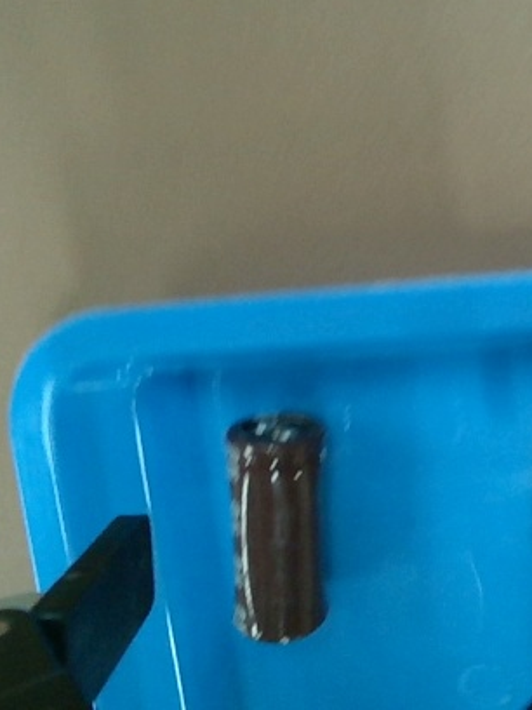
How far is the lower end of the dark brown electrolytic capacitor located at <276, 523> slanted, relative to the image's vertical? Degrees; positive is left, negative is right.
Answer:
-2
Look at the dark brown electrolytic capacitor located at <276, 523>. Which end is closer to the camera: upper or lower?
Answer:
the upper end
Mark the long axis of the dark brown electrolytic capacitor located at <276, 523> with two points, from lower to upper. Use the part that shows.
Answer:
<280, 643> and <272, 413>
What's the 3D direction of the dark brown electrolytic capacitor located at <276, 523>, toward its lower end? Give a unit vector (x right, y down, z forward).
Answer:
(0.04, 0.96, 0.29)
